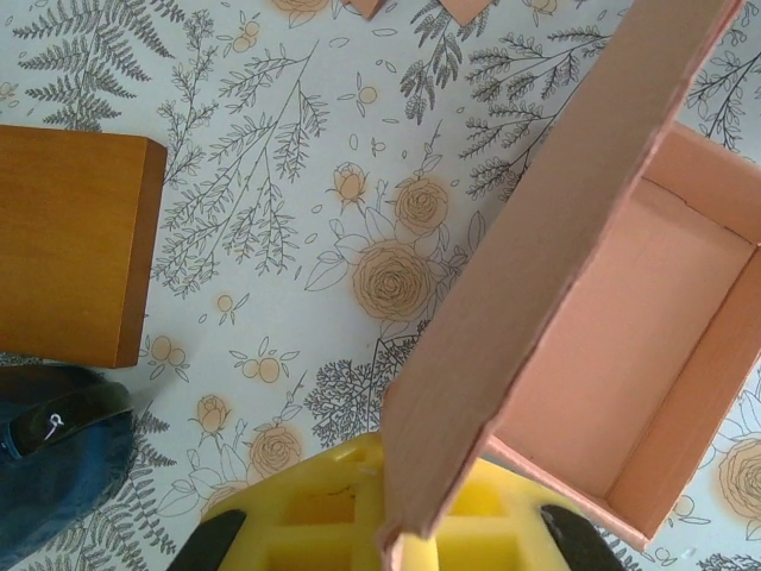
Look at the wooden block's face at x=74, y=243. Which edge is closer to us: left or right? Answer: Right
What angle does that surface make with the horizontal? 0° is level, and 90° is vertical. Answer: 1°
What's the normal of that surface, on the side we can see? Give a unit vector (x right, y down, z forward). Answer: [-0.12, -0.05, -0.99]
